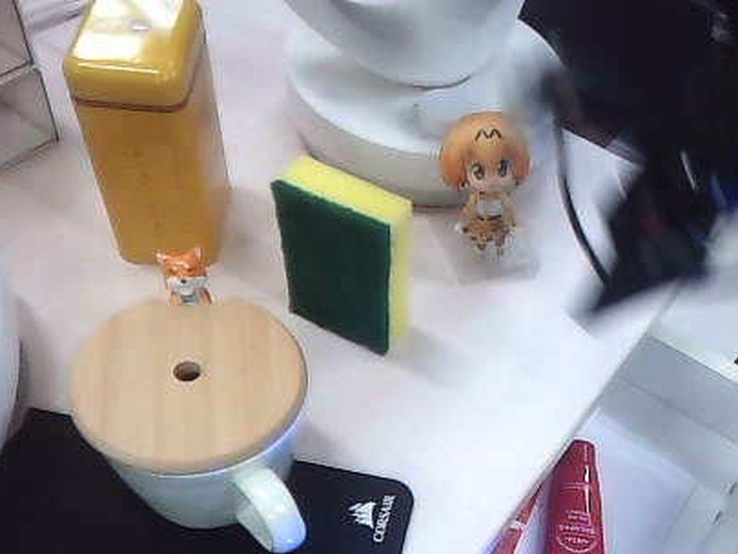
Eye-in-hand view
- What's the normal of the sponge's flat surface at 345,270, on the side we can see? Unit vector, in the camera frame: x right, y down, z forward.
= (-0.48, 0.61, -0.63)
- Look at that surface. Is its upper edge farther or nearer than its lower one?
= nearer
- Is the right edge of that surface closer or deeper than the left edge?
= closer
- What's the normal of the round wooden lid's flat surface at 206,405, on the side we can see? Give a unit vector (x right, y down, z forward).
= (0.01, -0.71, -0.71)
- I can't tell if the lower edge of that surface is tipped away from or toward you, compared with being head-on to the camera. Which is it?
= toward
